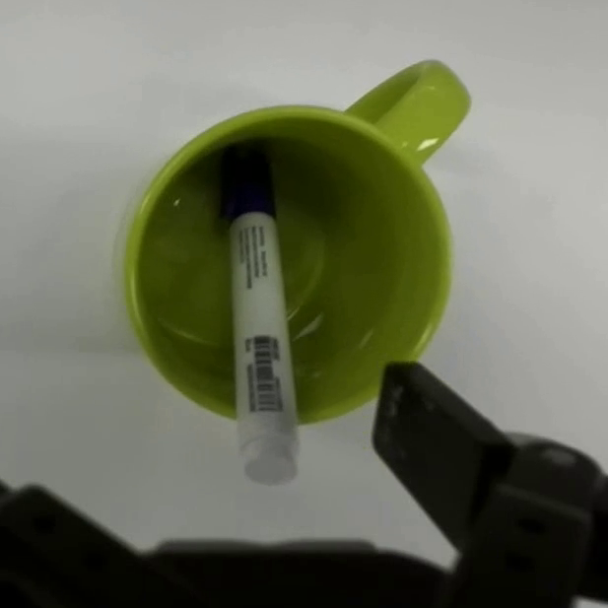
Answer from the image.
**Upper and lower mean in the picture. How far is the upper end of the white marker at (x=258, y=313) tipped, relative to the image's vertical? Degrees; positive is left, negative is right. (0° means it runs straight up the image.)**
5

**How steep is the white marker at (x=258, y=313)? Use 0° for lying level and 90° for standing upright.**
52°

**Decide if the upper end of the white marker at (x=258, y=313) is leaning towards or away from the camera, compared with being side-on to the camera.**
Away

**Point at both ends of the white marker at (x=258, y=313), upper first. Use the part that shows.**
(x=245, y=145) and (x=272, y=484)

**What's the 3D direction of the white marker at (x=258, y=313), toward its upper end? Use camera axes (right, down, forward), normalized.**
x=-0.09, y=-0.69, z=0.71

